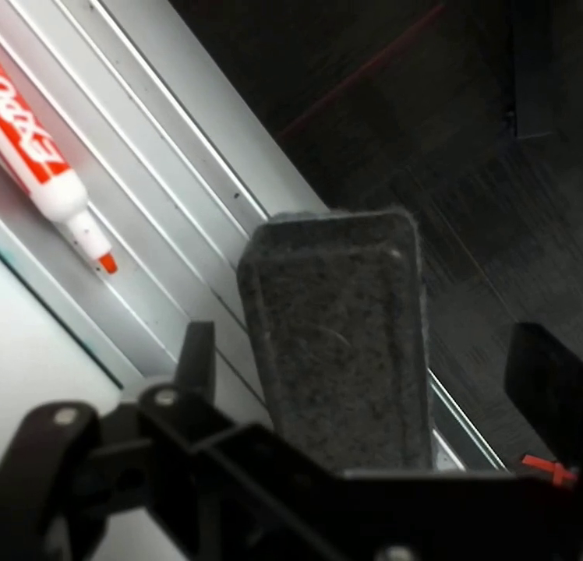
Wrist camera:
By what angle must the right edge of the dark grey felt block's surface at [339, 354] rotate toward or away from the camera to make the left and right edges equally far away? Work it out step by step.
Normal (right, down, forward): x=-0.14, y=0.42, z=-0.90
Result: Turn it away from the camera by 4 degrees
